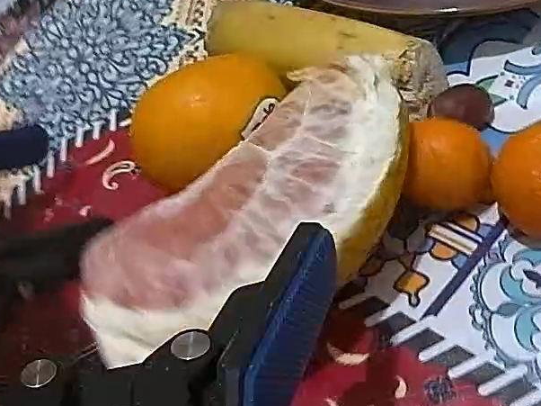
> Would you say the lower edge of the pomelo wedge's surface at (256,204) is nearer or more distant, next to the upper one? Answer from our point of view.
Nearer.
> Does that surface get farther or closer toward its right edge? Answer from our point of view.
Closer.
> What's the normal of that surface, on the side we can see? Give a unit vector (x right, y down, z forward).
[-0.33, -0.50, -0.80]
